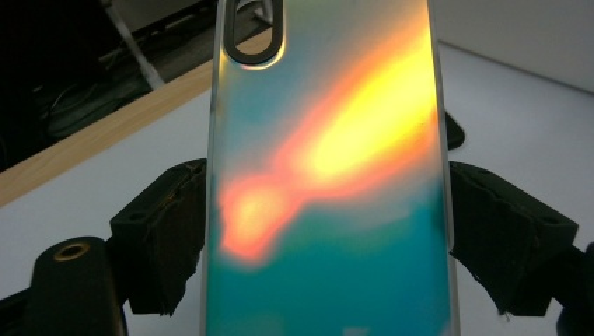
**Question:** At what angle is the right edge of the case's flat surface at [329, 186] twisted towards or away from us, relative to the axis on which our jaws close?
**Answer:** towards by 2 degrees

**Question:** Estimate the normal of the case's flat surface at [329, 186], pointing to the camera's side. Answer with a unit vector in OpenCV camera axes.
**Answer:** x=-0.03, y=-0.12, z=-0.99

